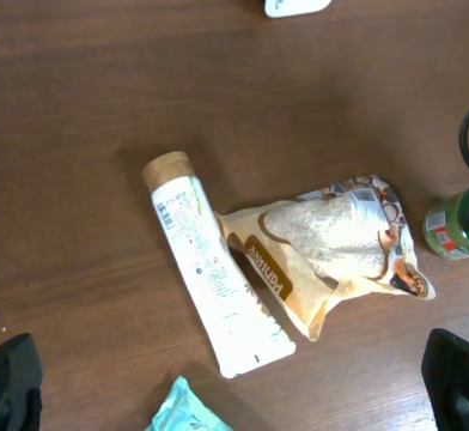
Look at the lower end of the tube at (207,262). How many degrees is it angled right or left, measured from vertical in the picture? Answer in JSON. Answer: {"direction": "right", "degrees": 25}
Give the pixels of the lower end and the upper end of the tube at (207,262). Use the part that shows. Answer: (258,371) and (158,157)
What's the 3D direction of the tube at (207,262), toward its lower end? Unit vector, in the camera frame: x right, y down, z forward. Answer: [0.43, 0.89, -0.14]
